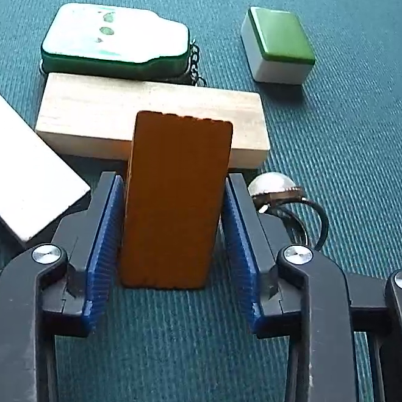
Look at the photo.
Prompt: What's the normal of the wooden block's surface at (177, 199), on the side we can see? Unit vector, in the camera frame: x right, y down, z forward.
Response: (0.13, 0.34, -0.93)

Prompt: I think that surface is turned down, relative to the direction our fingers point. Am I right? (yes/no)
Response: No.

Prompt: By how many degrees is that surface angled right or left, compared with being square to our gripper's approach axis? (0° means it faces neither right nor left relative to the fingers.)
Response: 2° right.

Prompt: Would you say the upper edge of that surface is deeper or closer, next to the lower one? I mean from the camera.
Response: Closer.

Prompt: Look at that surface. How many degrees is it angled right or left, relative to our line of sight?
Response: 4° right.

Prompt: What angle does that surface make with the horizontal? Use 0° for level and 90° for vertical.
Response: 46°.

